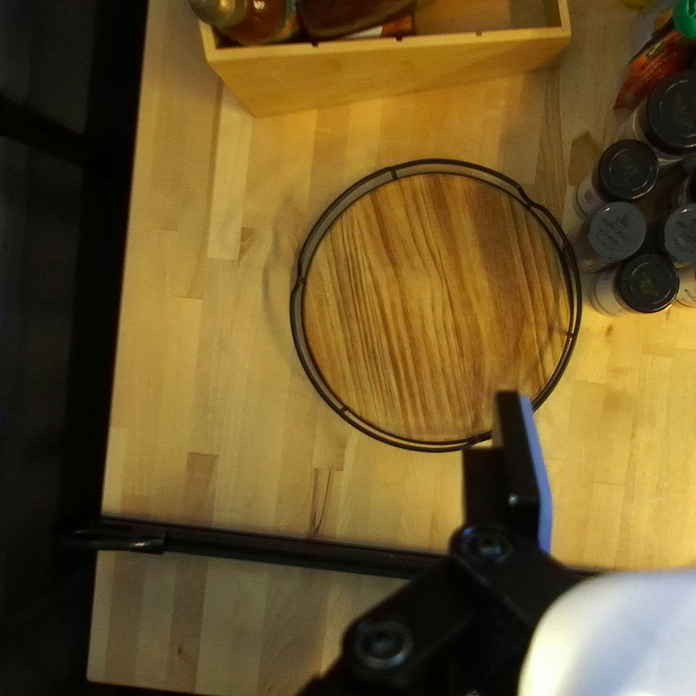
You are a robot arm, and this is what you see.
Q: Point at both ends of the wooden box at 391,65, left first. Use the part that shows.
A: 213,91 and 570,38
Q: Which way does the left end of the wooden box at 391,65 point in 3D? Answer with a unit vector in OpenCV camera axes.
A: (-0.98, 0.18, 0.03)
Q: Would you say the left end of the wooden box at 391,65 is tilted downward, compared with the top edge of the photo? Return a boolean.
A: true
